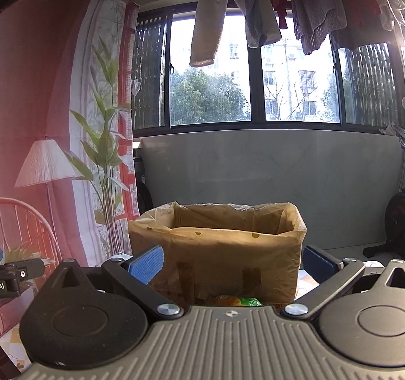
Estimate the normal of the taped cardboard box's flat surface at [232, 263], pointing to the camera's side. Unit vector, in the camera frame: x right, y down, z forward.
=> x=-0.33, y=0.19, z=-0.93
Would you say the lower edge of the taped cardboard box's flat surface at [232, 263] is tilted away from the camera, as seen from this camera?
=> Yes
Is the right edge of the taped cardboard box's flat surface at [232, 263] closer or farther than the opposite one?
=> Closer
